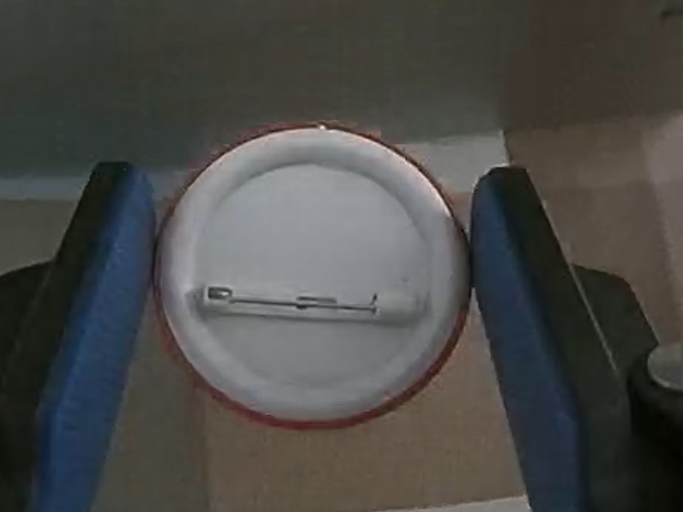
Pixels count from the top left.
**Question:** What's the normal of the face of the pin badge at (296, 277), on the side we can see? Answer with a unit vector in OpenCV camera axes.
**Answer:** x=0.01, y=-0.21, z=-0.98

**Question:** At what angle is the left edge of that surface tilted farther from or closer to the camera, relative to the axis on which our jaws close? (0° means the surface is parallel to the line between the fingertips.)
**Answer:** farther by 2°

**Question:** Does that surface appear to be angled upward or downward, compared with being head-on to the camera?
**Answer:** up

